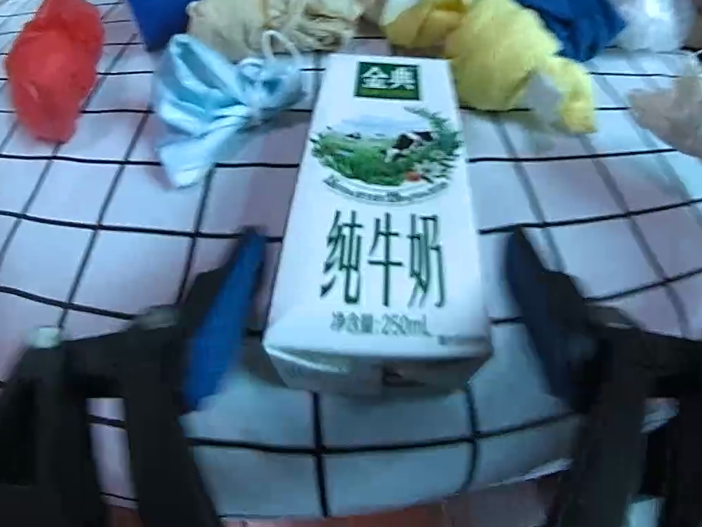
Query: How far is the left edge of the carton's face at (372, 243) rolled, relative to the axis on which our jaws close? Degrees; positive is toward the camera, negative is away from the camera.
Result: 1
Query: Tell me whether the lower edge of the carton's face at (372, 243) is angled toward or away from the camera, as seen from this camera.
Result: toward the camera
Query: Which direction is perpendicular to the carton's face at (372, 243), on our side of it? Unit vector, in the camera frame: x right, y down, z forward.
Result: [-0.02, -0.54, -0.84]
